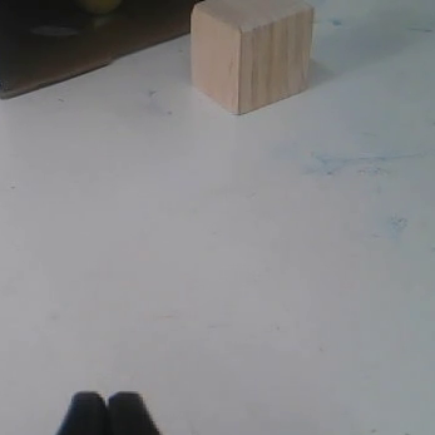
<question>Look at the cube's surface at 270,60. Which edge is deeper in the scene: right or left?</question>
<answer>Right</answer>
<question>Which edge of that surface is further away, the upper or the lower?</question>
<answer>Lower</answer>
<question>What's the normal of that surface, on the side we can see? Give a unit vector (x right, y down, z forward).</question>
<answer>[0.54, 0.53, -0.65]</answer>
